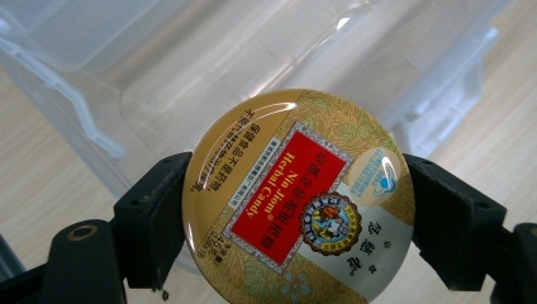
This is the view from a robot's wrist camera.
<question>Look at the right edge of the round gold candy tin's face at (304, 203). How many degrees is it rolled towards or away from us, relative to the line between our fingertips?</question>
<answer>1 degree away from us</answer>
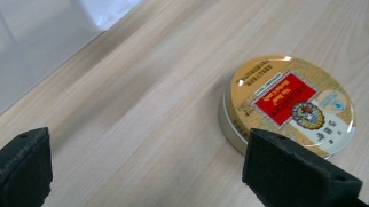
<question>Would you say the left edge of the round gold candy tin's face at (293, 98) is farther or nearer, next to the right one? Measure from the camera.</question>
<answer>nearer</answer>
